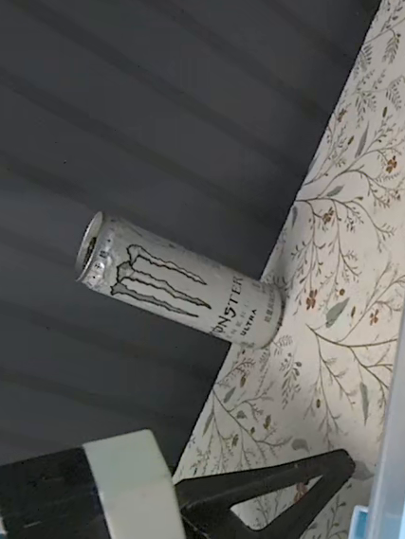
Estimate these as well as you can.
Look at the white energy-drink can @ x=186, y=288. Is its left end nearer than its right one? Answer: yes
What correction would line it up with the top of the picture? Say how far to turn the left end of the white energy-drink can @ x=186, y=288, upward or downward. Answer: turn it 23° downward
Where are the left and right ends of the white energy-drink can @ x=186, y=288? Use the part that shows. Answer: x=80, y=242 and x=278, y=328
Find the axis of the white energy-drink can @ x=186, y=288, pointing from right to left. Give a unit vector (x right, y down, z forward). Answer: [-0.88, -0.38, -0.28]
